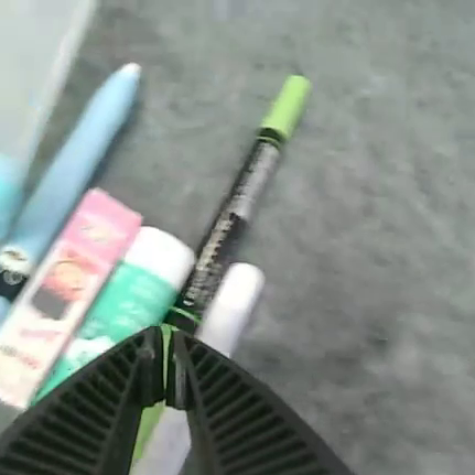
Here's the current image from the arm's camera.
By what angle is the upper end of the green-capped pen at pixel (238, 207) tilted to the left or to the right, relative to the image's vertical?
right by 25 deg
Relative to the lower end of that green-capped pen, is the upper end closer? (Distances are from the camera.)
no
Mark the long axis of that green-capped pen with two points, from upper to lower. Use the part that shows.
(300, 75) and (181, 328)
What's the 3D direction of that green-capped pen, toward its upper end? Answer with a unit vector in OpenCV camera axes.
[0.39, -0.84, 0.37]
